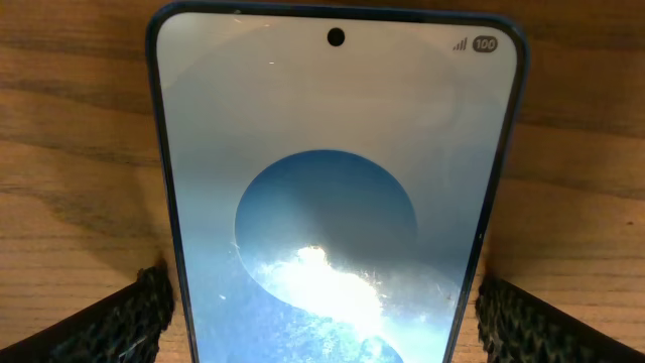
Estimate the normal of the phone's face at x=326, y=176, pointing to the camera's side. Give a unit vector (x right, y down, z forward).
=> [0.00, 0.35, -0.94]
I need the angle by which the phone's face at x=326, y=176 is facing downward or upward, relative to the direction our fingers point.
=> 5° up
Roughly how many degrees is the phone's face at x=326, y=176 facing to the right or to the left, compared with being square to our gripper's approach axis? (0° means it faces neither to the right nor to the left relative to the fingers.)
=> 1° right
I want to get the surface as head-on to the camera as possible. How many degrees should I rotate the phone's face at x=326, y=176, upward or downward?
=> turn it 20° up
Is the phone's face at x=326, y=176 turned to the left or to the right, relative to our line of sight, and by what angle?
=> 1° right
